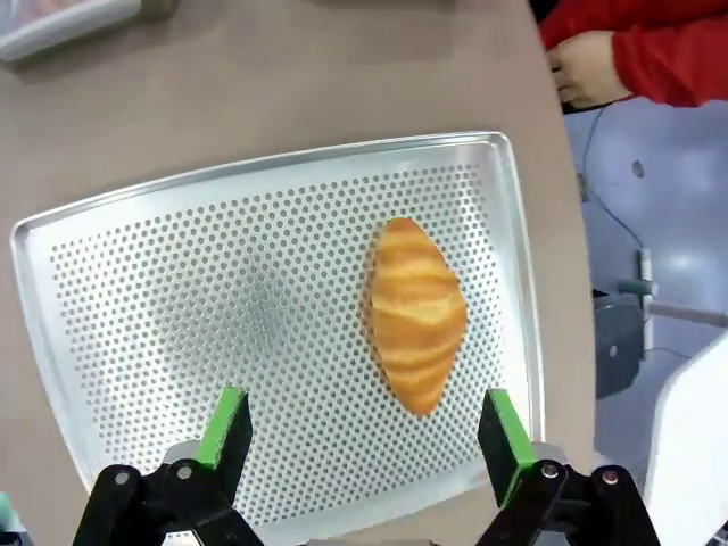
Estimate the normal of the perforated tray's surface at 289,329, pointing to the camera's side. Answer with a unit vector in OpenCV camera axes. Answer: (0.25, 0.05, -0.97)
